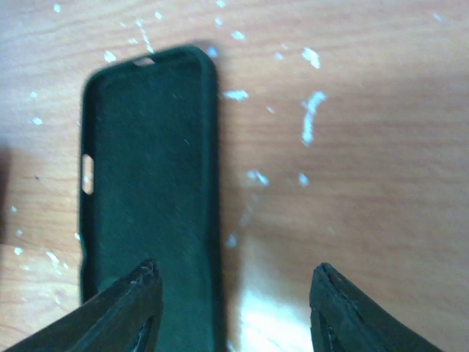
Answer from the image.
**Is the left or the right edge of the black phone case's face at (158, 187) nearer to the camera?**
The right edge.

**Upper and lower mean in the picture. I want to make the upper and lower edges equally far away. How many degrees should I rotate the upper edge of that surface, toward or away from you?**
0°.

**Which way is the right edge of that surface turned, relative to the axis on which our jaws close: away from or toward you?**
Toward me.

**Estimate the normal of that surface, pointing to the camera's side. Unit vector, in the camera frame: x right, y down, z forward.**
[-0.42, -0.03, -0.91]

